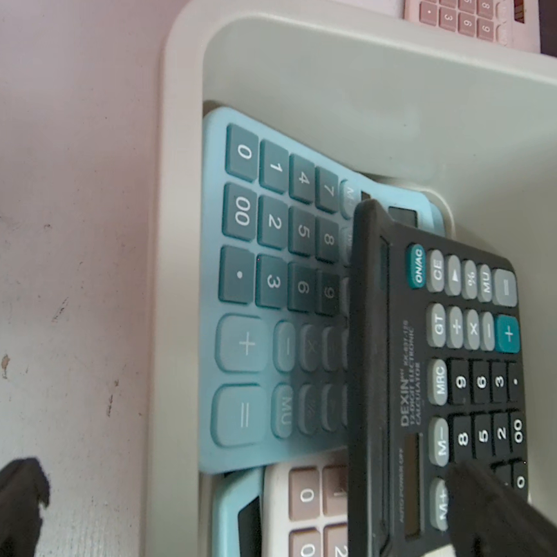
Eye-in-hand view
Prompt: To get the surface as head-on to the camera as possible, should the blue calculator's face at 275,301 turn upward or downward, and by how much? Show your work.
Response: Normal (right, down, forward): x=0.70, y=-0.08, z=-0.70
Result: Turn it 4 degrees downward

